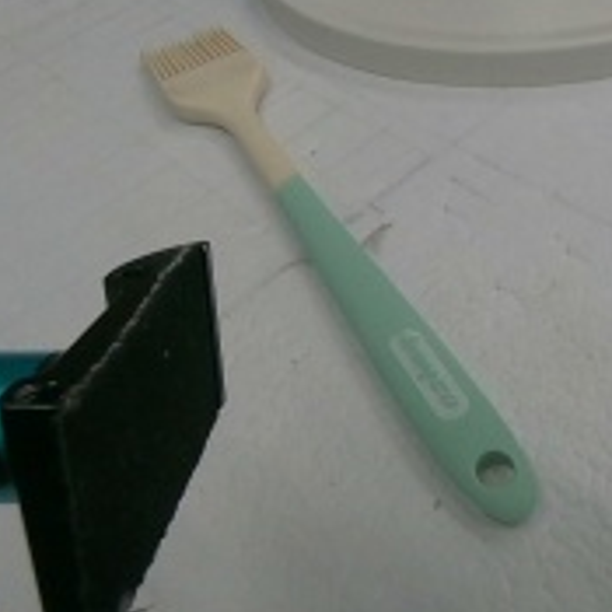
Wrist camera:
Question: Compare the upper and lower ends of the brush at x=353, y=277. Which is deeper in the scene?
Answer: Upper

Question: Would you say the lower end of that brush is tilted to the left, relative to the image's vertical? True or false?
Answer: False

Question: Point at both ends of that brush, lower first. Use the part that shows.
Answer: x=525, y=519 and x=178, y=31

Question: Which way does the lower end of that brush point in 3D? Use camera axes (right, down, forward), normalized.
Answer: [0.40, 0.64, -0.65]

